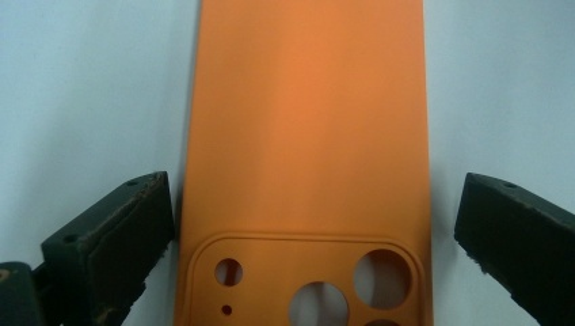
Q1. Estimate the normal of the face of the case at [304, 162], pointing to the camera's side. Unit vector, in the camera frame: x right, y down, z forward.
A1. x=0.04, y=-0.16, z=-0.99

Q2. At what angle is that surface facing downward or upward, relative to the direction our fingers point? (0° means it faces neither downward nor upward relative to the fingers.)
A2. Upward by 27°.

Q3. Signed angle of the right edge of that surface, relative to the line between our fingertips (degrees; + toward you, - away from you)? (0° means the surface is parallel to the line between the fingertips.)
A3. -2

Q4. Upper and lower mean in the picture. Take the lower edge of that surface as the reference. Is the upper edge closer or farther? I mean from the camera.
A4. Farther.

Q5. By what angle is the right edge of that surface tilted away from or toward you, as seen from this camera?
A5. Away from me by 5°.

